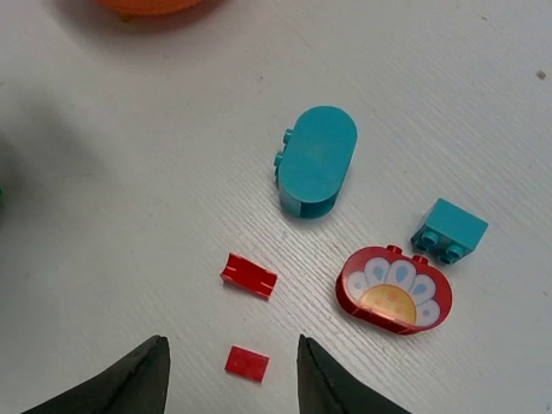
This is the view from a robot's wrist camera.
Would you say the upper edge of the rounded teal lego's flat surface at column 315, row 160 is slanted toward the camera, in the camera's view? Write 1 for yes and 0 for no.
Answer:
0
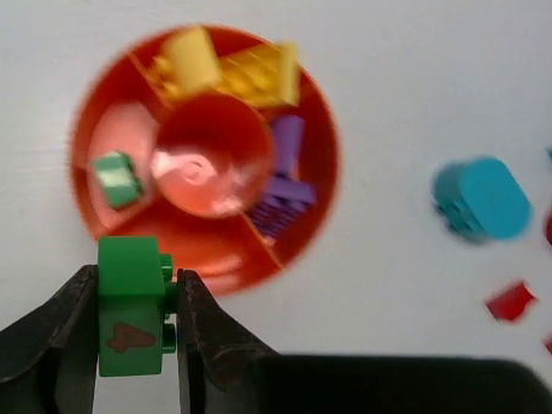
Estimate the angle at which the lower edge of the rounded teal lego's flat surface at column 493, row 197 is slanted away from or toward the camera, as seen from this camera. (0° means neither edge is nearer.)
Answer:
3° toward
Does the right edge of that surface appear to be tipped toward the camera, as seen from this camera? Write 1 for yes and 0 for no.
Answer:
0
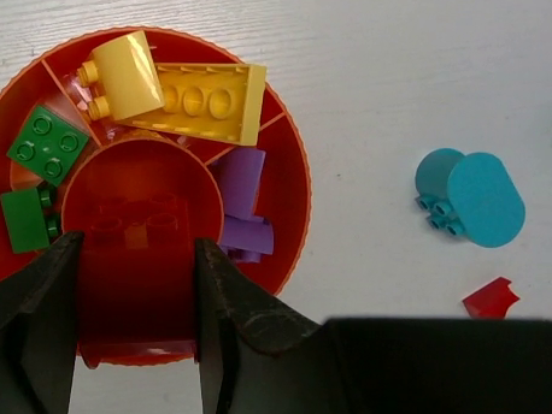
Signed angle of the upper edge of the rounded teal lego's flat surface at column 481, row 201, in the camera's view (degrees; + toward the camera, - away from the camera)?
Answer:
14
